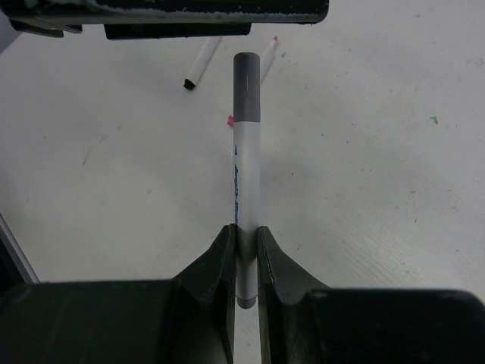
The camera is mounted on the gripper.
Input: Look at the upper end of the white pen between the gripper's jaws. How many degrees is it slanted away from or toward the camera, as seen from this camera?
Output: 5° toward
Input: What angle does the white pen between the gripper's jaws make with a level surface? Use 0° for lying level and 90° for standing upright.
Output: 21°
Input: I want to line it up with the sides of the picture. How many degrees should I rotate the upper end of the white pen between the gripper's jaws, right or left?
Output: 0°
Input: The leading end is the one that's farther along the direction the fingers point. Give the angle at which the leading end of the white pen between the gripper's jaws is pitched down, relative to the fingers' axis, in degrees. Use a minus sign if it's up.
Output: -45
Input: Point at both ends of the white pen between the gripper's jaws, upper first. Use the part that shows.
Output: [247, 52] and [247, 308]
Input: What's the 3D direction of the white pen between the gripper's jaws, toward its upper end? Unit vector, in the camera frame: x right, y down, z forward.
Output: (0.00, -1.00, -0.07)
